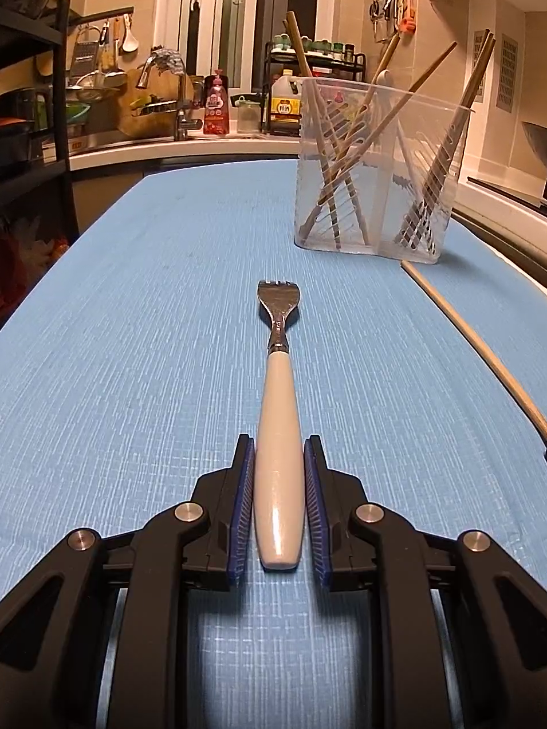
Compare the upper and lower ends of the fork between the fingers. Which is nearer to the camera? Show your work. Ends: upper <277, 280>; lower <281, 569>
Axis, lower to upper (right, down, forward): [0.00, -0.60, 0.80]
Result: lower
